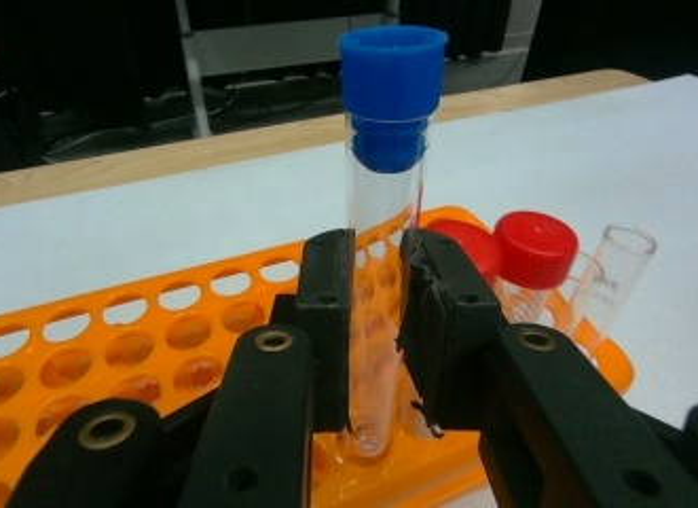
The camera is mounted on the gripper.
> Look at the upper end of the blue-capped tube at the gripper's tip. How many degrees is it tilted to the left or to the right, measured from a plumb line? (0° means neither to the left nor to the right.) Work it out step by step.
Ends: upper 396,26; lower 367,458
Axis, lower to upper (right, down, forward): x=0.02, y=-0.83, z=-0.56
Up: x=0.03, y=-0.76, z=-0.65
Result: left by 2 degrees
